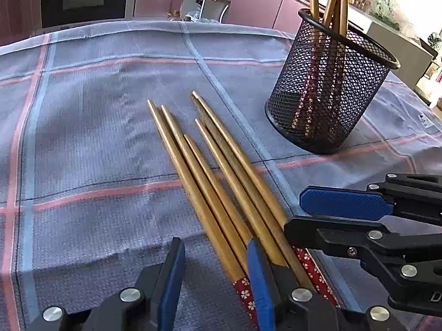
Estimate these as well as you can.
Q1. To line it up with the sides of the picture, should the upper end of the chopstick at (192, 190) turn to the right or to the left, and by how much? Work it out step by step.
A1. Ends: upper (149, 99); lower (238, 280)
Result: turn it 26 degrees right

